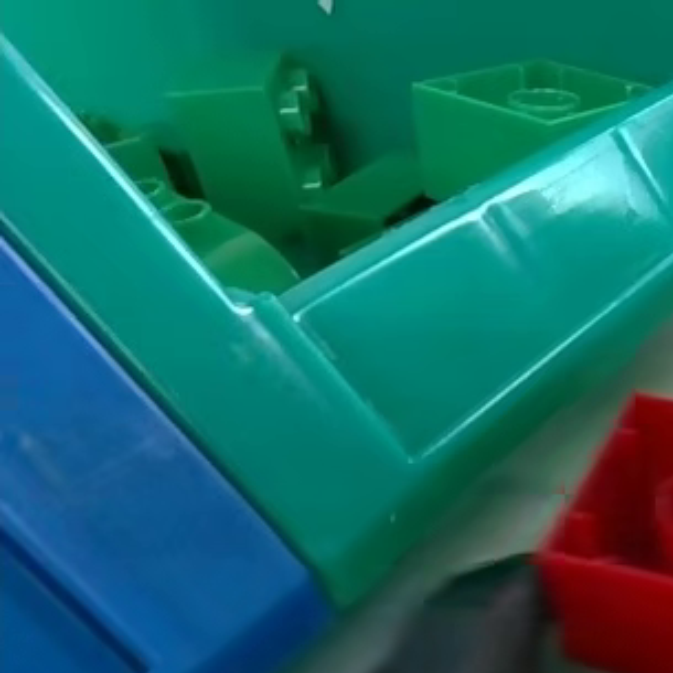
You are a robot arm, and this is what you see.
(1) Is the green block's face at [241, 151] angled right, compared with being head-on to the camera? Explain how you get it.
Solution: Normal (right, down, forward): x=-0.58, y=0.24, z=-0.78
Result: No.
